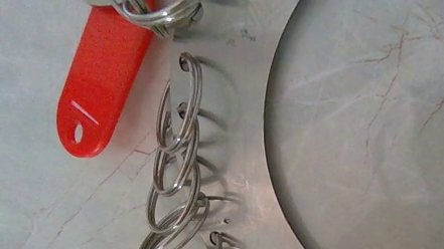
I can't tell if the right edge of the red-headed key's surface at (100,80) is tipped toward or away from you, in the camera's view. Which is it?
toward me
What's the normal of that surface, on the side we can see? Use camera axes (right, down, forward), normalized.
(-0.52, -0.10, -0.85)
